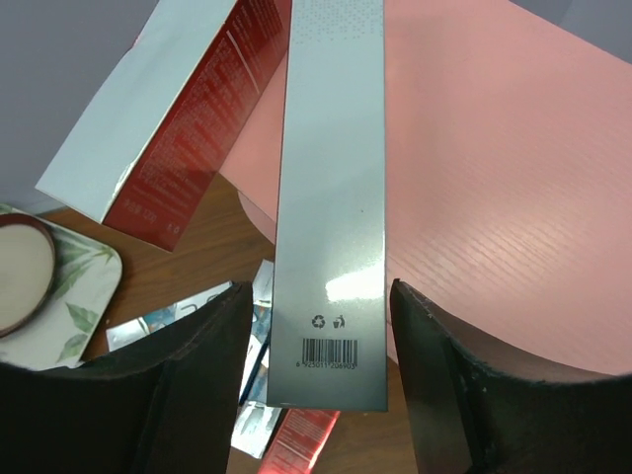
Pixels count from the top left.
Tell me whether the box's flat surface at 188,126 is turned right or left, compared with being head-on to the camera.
Right.
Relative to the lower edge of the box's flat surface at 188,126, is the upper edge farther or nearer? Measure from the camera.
Nearer.
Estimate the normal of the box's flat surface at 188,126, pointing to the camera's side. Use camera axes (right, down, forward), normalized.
(0.86, 0.40, -0.30)
